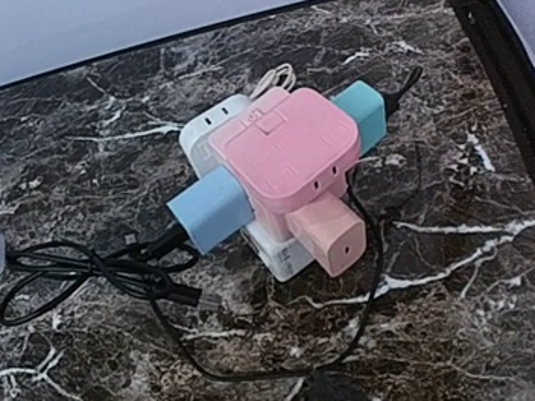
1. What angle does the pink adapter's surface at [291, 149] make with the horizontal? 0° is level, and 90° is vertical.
2°
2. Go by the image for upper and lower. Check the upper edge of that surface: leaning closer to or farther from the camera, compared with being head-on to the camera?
farther
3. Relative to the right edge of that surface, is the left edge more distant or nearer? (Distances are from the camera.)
more distant
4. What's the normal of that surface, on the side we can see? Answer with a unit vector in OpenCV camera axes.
[-0.19, -0.50, -0.84]
